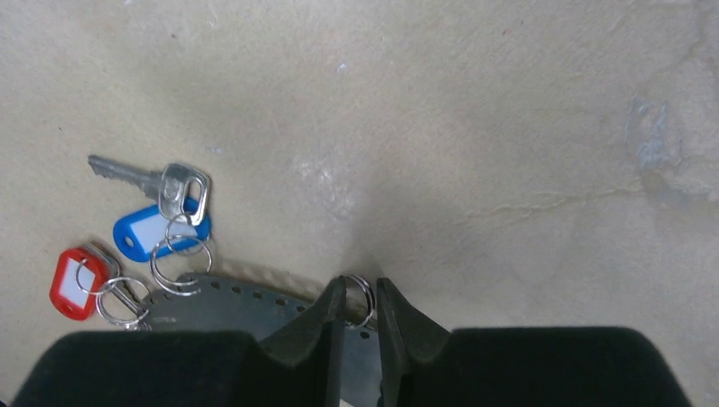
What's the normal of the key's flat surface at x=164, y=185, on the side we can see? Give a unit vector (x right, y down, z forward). (-0.18, 0.32, -0.93)
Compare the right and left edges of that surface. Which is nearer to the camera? right
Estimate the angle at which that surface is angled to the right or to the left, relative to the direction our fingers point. 11 degrees left
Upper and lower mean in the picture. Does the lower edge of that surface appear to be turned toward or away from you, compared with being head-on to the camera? away
